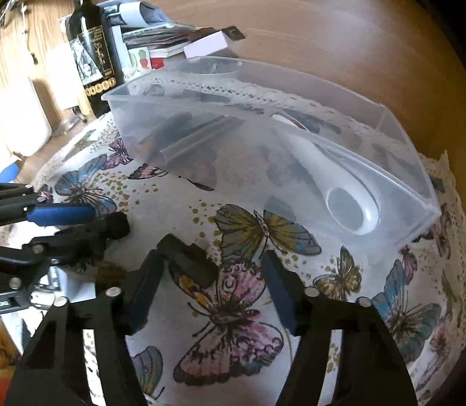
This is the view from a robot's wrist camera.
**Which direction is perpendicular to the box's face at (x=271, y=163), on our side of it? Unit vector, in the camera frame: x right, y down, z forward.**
x=-0.41, y=0.78, z=-0.48

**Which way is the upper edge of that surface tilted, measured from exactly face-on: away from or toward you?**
Toward

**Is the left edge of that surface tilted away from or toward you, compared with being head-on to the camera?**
Away

